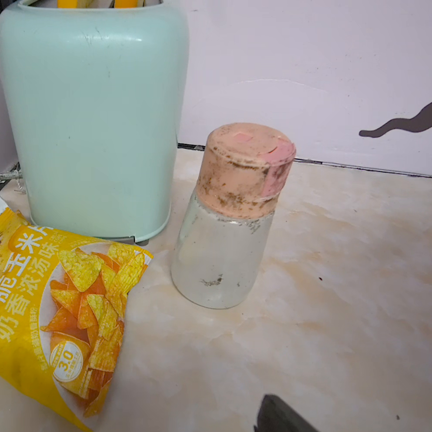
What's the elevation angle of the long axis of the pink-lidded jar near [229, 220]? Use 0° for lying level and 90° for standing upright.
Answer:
81 degrees.
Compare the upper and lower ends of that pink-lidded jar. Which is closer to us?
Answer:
Upper.
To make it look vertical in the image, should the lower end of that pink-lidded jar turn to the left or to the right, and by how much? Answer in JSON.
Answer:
{"turn": "right", "degrees": 15}
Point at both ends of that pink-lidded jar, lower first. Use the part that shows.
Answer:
[206, 307] and [256, 124]
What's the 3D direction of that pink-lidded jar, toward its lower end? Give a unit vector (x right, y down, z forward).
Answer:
(-0.19, 0.86, 0.47)
